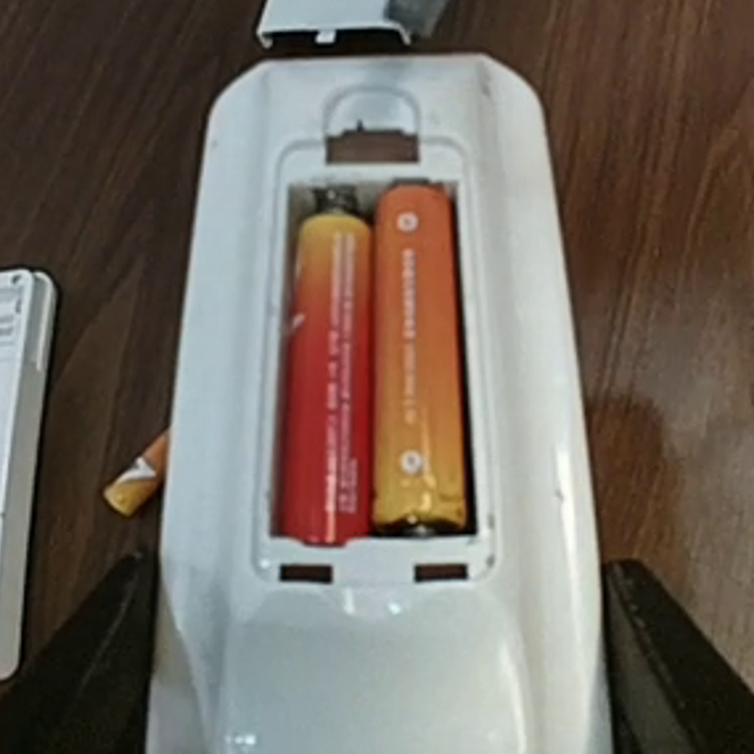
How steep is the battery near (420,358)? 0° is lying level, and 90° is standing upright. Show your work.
Ends: lower (425,533); upper (414,183)
Axis, upper to lower (right, down, forward): [0.01, 0.91, -0.41]
Up: [-0.30, -0.28, -0.91]
Result: 7 degrees

